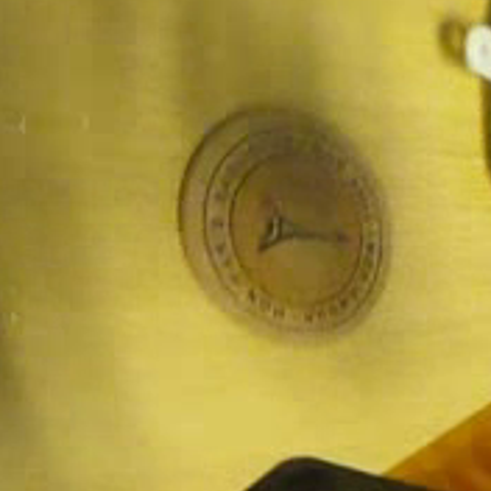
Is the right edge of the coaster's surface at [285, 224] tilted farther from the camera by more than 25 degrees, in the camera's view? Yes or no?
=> yes
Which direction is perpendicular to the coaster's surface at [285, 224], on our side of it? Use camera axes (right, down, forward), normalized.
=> x=0.52, y=0.01, z=-0.85
